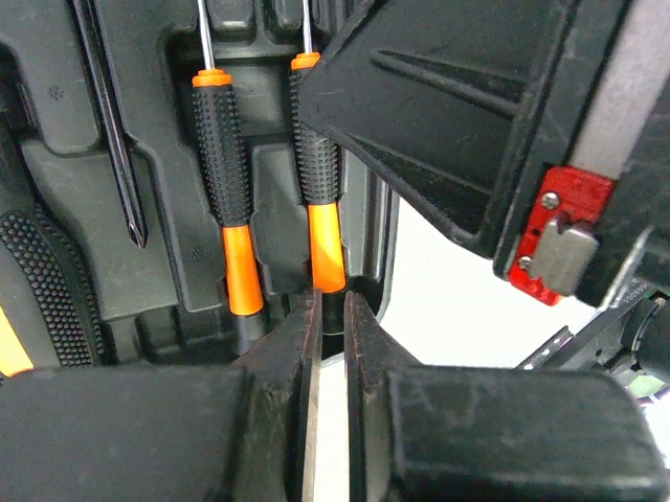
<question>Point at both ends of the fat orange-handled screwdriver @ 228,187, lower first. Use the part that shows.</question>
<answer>254,350 and 199,0</answer>
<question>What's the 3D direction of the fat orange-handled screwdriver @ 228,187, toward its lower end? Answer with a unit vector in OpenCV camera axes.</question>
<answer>x=0.05, y=0.91, z=0.40</answer>
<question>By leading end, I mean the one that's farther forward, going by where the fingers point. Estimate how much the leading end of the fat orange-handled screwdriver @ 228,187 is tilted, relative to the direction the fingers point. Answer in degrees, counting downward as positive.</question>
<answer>-64</answer>
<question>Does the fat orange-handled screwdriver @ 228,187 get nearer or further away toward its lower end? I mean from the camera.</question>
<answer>further away</answer>
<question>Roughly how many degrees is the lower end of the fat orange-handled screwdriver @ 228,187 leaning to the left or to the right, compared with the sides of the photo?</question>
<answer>9 deg to the right</answer>
